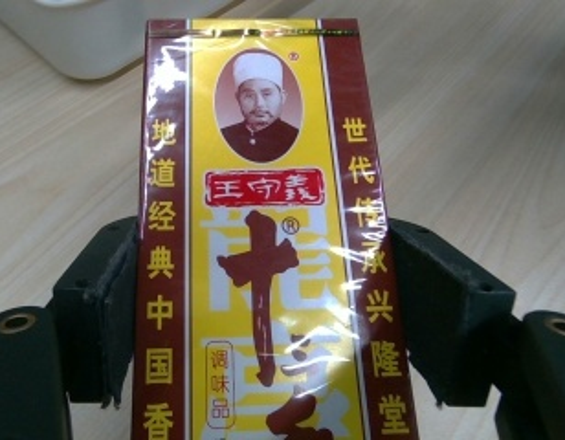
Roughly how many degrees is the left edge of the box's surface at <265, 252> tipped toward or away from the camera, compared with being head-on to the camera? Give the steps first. Normal (right, down, forward): x=0.16, y=-0.31, z=-0.94
Result: toward by 7 degrees
